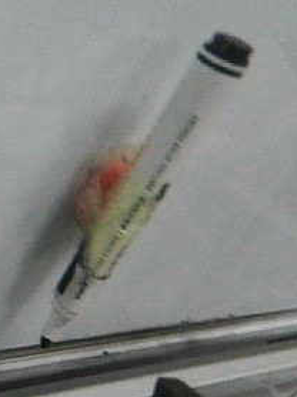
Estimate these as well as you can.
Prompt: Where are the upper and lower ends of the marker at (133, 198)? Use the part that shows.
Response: (235, 37) and (41, 345)

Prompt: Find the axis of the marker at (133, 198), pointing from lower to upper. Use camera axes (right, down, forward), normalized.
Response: [0.49, -0.80, -0.33]

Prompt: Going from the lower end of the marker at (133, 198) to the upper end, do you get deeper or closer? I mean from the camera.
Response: Closer

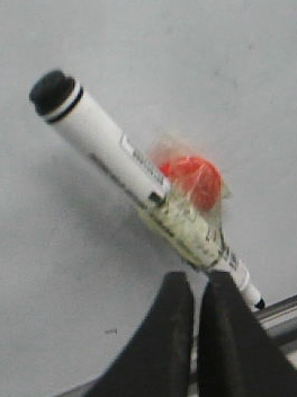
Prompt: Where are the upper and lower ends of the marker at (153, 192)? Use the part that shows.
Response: (40, 79) and (265, 305)

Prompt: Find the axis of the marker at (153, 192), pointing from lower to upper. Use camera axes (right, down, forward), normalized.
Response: [-0.58, -0.57, -0.57]

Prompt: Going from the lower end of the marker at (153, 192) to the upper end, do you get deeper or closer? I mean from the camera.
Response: Closer

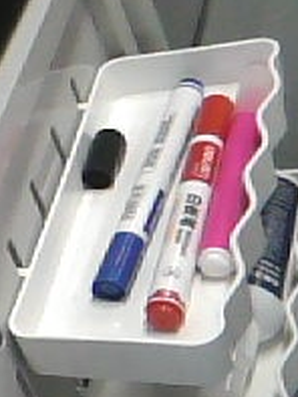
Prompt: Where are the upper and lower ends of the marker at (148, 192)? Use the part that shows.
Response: (194, 79) and (105, 300)

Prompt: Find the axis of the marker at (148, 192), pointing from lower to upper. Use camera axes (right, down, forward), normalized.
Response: [0.22, -0.66, 0.72]

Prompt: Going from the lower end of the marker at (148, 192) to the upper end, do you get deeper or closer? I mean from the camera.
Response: Deeper

